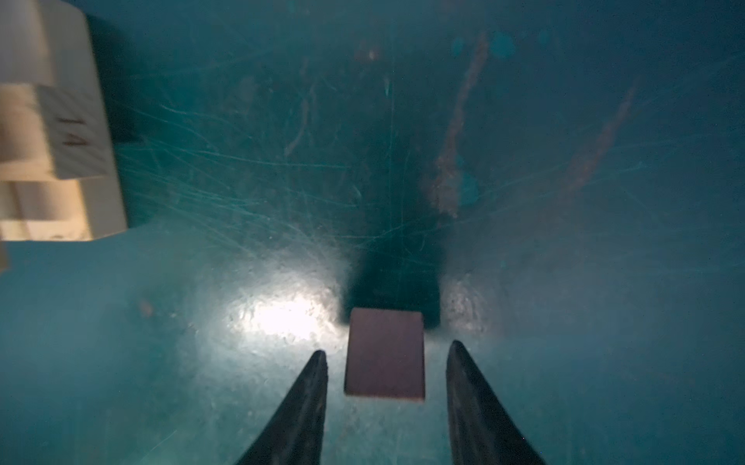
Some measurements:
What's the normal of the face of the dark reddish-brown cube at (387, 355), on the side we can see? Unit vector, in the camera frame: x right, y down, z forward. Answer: x=-0.03, y=-0.50, z=-0.87
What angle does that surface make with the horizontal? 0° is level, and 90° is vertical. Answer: 46 deg
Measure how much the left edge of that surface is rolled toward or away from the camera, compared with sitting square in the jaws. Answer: away from the camera by 2 deg
